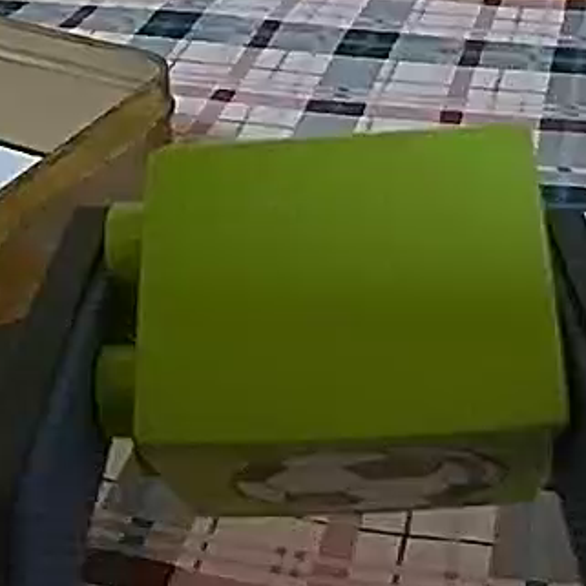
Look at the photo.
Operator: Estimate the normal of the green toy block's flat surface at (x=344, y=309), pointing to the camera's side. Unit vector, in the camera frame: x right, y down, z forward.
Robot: (-0.05, -0.39, -0.92)
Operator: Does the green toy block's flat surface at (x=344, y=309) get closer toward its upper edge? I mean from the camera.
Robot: Nope
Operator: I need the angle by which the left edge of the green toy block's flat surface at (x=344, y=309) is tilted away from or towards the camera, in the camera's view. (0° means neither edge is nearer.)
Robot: 1 deg away
